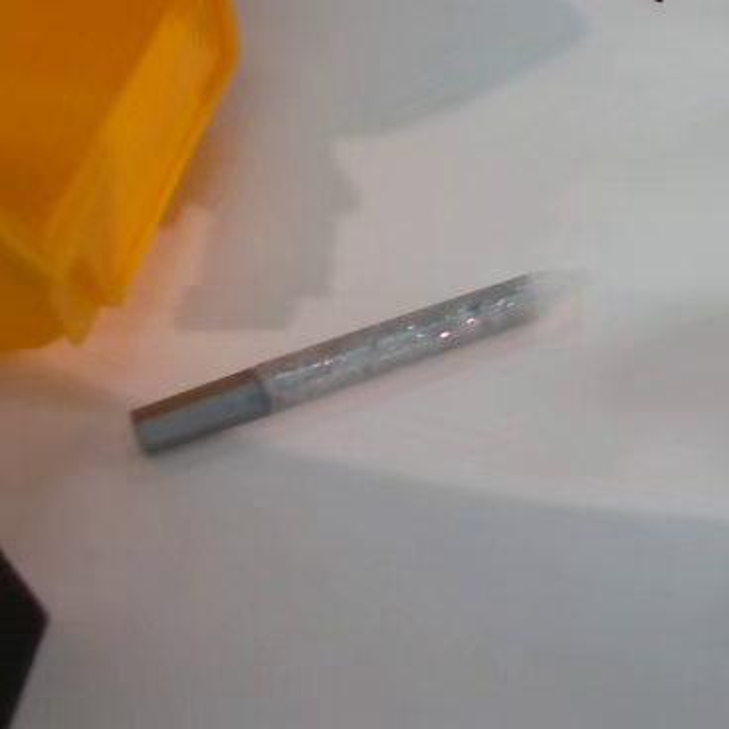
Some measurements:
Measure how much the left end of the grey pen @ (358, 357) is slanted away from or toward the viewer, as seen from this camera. Toward the viewer by 7°
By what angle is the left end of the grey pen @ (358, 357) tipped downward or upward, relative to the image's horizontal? Downward by 20°
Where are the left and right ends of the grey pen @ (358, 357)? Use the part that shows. (135, 436) and (560, 284)
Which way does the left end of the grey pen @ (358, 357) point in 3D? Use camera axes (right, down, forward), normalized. (-0.93, 0.34, -0.12)
